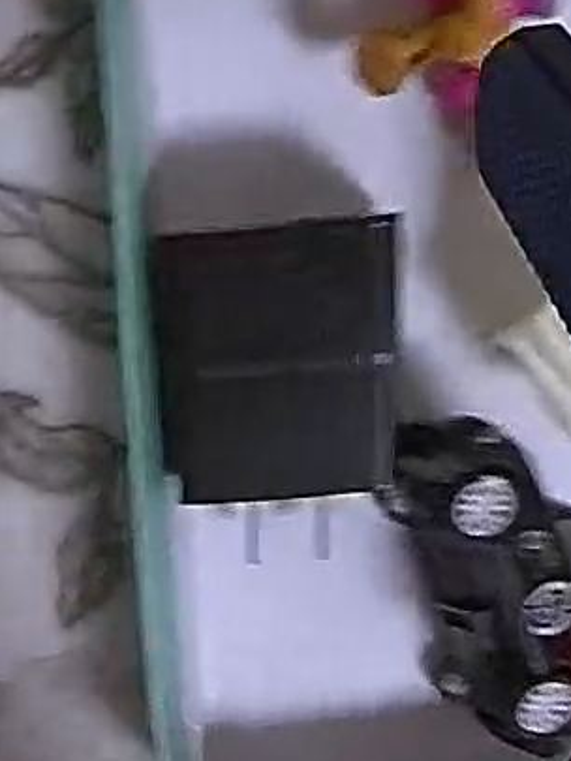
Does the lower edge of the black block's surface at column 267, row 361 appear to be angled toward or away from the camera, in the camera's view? away
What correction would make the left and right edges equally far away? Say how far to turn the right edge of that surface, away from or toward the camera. turn it 1° away from the camera
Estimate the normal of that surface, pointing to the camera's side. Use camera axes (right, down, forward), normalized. (0.00, 0.21, -0.98)
